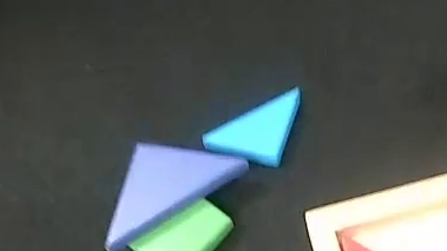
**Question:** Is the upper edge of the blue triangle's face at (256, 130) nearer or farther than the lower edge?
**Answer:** farther

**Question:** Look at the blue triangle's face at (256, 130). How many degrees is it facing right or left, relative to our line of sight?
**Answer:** left by 8 degrees

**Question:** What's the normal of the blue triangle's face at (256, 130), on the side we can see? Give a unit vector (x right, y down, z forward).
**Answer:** [-0.17, -0.49, -0.85]

